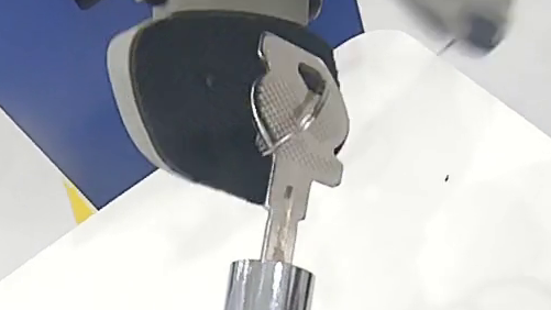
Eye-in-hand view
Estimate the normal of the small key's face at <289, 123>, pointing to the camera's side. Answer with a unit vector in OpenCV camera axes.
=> x=0.24, y=-0.46, z=-0.86
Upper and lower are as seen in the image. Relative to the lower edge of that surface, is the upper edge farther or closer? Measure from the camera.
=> farther
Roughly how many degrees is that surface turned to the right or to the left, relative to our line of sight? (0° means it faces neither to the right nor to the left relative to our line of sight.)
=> 18° right
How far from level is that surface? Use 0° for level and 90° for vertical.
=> 40°
